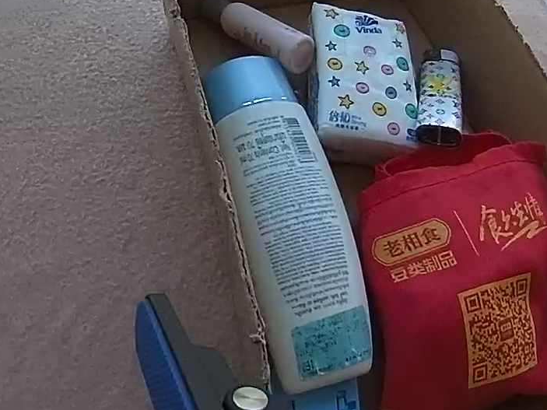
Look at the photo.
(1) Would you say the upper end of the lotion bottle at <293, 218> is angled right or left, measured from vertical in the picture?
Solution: Left.
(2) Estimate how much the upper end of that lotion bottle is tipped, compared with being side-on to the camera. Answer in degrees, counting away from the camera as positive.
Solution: 21
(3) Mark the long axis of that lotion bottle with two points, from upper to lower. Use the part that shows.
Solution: <238, 56> and <328, 385>
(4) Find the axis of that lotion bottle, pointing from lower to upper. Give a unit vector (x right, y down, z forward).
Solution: [-0.26, -0.90, 0.35]
